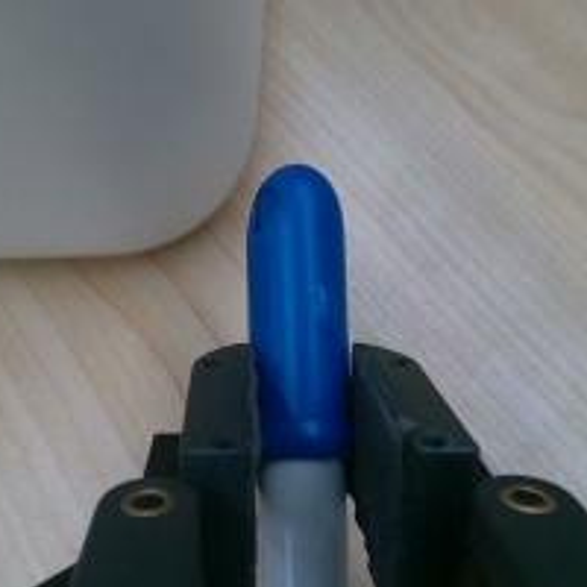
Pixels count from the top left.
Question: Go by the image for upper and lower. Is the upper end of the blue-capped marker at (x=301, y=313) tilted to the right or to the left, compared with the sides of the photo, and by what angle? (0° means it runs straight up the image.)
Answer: 1 deg left.

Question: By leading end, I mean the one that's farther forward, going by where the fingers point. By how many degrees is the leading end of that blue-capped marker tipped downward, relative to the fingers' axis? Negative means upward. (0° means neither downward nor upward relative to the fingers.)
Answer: -62

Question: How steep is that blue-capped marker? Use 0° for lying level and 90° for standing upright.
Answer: 12 deg.

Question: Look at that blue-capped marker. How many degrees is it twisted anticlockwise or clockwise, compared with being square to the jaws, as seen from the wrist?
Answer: 0 deg.

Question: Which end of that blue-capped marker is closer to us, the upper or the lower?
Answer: Lower.

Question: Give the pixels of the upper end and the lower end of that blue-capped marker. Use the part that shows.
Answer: (x=299, y=165) and (x=303, y=459)

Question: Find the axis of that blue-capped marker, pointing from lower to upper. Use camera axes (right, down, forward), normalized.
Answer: [-0.01, -0.97, 0.26]

